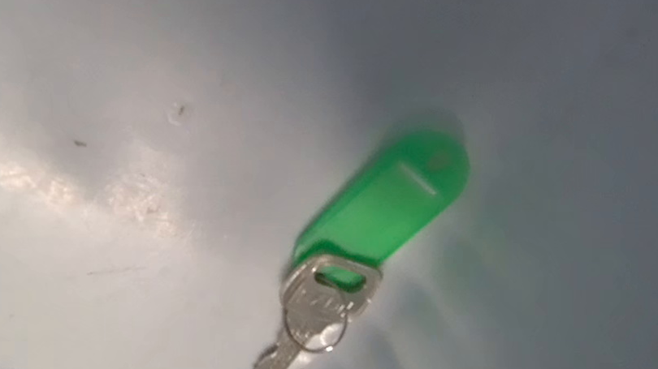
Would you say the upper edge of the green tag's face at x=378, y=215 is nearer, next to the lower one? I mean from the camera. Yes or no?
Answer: yes
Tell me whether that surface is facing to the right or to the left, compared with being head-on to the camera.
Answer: right
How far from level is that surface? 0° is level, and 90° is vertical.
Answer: 4°
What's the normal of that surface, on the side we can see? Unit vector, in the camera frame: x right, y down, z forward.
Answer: x=0.25, y=0.50, z=-0.83
